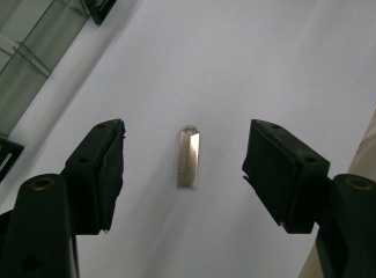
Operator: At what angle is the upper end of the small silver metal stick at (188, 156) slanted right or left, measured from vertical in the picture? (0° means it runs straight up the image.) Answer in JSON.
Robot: {"direction": "right", "degrees": 3}
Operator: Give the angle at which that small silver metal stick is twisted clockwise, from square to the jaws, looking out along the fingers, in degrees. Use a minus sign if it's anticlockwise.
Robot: 4
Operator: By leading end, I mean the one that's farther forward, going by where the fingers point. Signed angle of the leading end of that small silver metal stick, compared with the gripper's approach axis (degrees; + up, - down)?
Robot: 63
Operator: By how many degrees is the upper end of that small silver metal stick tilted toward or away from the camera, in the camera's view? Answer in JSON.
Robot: {"direction": "away", "degrees": 5}
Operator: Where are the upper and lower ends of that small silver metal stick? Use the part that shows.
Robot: (190, 126) and (186, 186)
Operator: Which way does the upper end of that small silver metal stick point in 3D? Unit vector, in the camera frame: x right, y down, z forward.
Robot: [0.05, -0.99, 0.15]
